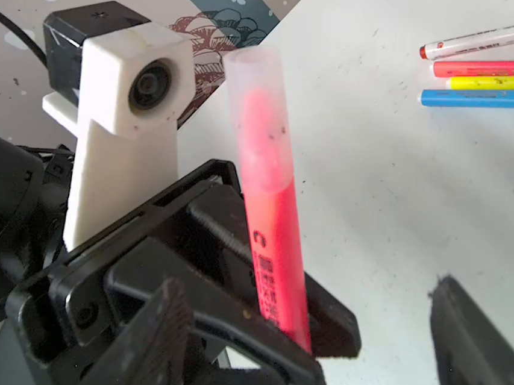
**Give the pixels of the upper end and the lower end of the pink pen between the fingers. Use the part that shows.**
[250, 47] and [290, 357]

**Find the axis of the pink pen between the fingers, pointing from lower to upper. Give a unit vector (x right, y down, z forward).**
x=-0.14, y=-0.80, z=-0.58

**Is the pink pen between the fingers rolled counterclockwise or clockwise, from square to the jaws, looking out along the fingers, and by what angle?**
5° CCW

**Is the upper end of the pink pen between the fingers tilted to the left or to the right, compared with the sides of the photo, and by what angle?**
7° left

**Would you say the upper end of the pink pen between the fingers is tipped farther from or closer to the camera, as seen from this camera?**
closer

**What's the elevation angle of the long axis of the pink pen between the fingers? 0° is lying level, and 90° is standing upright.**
53°

